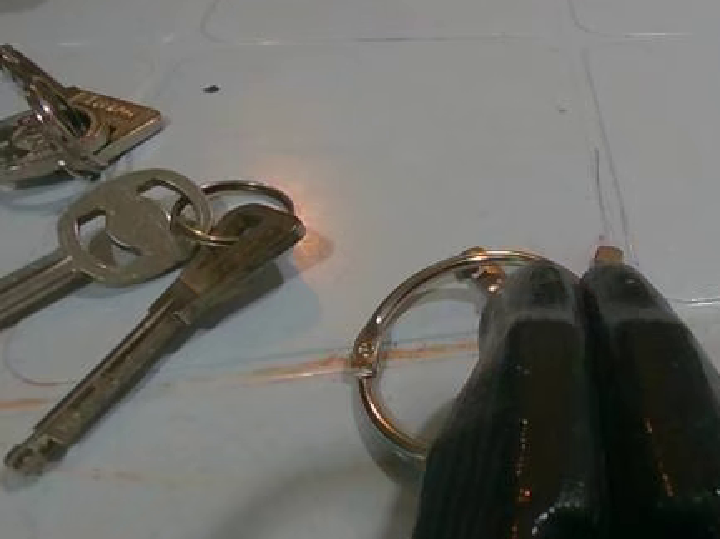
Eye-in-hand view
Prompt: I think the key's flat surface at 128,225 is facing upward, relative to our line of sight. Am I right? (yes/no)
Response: yes

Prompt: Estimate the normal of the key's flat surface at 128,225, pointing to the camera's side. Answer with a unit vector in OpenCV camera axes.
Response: (-0.05, -0.57, -0.82)

